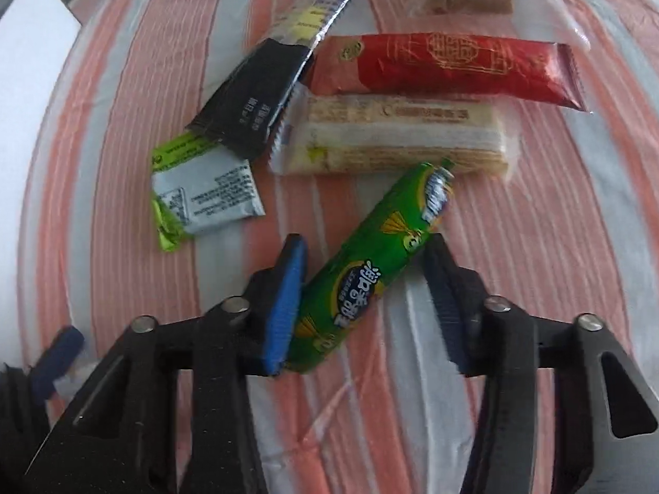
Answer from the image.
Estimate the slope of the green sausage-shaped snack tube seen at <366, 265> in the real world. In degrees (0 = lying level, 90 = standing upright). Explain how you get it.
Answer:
Ends: upper <443, 157>; lower <283, 368>
Axis, lower to upper (right, down, forward): [0.61, -0.79, -0.02]
Up: [-0.19, -0.15, -0.97]
Result: 1°.
